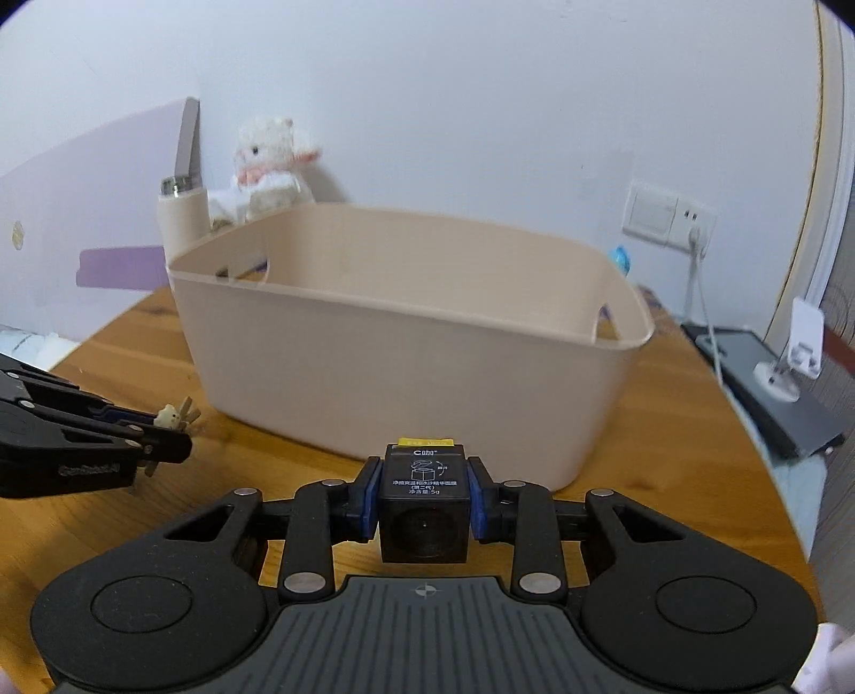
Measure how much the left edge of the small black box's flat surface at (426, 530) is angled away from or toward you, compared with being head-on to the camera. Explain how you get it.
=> Normal (right, down, forward): (0.00, 0.22, -0.98)
Result: 0°
